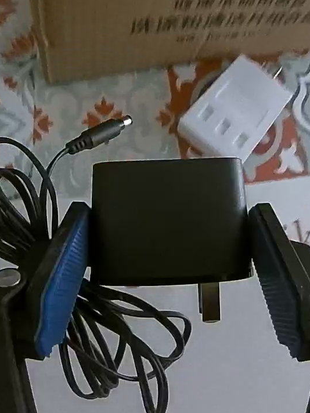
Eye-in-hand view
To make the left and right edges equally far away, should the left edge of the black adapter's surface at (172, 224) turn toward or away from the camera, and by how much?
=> Turn it 3 degrees away from the camera
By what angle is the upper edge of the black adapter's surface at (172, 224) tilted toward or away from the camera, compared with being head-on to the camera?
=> 5 degrees away from the camera
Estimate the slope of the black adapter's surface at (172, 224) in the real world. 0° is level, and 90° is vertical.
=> 10 degrees
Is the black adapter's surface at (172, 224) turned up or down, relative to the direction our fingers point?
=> Up
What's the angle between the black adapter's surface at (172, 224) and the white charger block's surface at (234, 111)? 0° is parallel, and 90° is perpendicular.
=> 8 degrees
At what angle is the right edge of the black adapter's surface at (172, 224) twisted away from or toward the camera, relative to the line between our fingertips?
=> 1 degree away from the camera
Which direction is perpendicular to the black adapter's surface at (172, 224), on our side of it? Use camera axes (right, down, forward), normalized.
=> [0.00, -0.13, -0.99]
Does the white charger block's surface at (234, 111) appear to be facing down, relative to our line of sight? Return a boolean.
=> False
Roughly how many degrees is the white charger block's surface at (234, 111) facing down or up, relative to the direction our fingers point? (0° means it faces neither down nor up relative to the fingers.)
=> 40 degrees up
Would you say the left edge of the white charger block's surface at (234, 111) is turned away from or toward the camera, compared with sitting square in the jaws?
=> Toward the camera
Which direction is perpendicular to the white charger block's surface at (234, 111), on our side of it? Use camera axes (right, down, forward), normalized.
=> [0.13, -0.18, -0.97]
